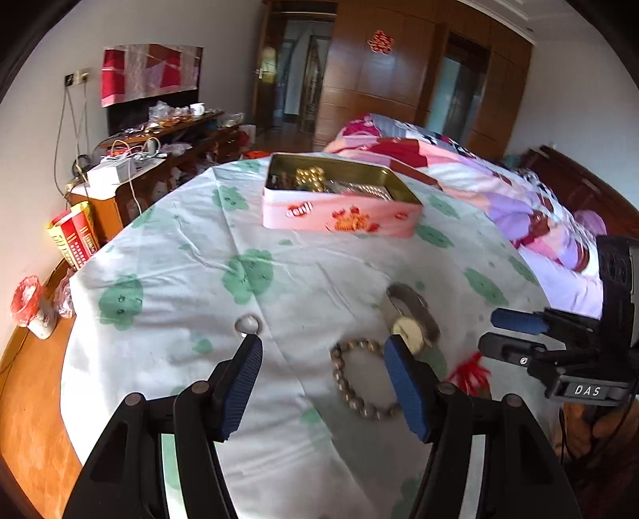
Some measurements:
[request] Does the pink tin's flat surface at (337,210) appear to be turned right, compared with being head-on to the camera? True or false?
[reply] true
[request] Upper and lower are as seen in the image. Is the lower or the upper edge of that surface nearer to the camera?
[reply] upper
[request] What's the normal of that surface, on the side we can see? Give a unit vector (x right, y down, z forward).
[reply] (0.12, 0.61, -0.78)
